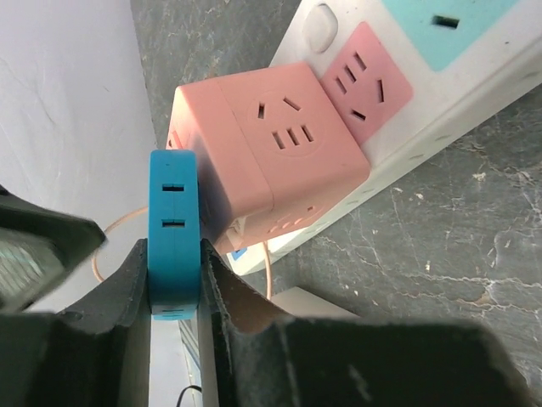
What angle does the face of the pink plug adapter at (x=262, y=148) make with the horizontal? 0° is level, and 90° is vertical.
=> 88 degrees
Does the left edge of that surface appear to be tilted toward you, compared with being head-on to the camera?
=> yes
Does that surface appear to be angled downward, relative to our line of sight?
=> no
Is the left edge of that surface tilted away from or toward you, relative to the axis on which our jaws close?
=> toward
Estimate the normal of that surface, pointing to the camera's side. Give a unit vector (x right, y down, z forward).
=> x=0.36, y=-0.37, z=-0.86
